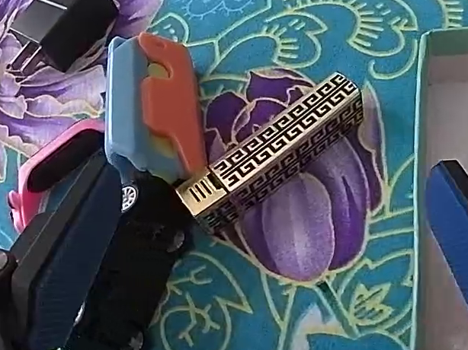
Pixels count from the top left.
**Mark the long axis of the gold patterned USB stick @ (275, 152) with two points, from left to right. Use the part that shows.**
(192, 215) and (356, 85)

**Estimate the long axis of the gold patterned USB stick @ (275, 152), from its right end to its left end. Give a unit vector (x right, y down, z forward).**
x=-0.78, y=0.61, z=-0.09

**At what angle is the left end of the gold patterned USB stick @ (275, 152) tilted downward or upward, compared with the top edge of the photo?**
39° down

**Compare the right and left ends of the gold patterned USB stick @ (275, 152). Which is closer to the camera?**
Left

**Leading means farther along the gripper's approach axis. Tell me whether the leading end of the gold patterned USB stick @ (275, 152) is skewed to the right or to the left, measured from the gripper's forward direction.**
Right

